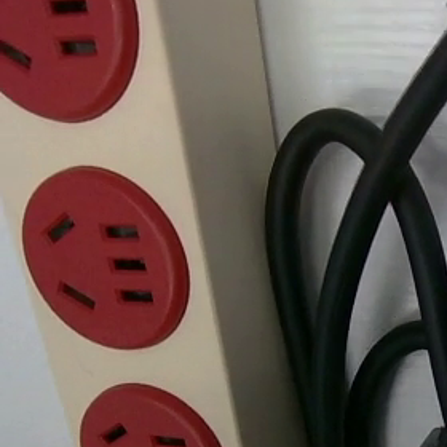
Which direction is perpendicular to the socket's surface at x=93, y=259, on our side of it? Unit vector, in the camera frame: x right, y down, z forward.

x=-0.60, y=0.18, z=-0.78

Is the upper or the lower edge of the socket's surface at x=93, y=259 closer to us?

The upper edge

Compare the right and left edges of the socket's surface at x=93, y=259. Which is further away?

The left edge

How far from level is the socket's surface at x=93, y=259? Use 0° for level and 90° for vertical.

1°

